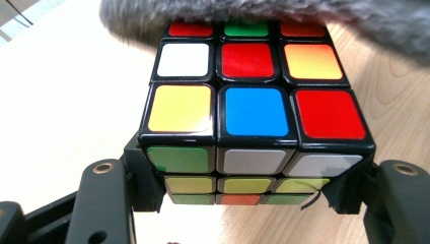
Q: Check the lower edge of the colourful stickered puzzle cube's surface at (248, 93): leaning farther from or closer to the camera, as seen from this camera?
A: closer
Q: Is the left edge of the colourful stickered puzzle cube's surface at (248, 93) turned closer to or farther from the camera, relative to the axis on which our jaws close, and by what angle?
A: closer by 1 degree
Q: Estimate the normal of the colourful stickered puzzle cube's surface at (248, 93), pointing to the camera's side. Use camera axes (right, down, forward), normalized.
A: [0.02, -0.49, -0.87]
